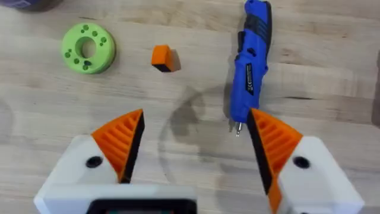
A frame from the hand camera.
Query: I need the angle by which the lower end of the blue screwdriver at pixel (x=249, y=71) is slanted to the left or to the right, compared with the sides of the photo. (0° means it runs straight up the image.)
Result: left by 11°
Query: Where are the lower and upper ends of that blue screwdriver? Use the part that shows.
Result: (x=237, y=135) and (x=262, y=0)
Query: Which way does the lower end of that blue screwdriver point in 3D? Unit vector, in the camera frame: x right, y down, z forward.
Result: x=-0.19, y=0.98, z=-0.01
